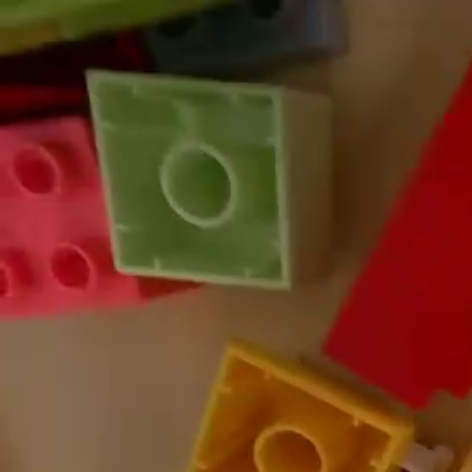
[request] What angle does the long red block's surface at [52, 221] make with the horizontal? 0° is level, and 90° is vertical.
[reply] 1°.
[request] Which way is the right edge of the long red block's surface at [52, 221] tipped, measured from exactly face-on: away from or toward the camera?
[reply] Toward.
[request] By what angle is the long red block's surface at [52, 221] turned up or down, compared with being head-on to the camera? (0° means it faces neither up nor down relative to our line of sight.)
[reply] Down by 11°.
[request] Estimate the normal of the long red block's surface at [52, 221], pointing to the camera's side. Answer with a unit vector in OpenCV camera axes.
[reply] x=-0.52, y=0.13, z=-0.85
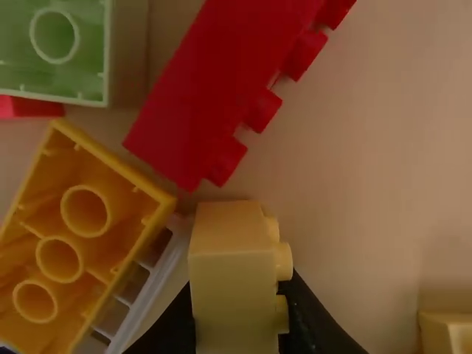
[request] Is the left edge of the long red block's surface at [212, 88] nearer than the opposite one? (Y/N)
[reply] N
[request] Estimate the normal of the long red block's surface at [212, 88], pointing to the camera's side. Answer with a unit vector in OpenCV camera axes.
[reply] x=-0.16, y=0.24, z=-0.96
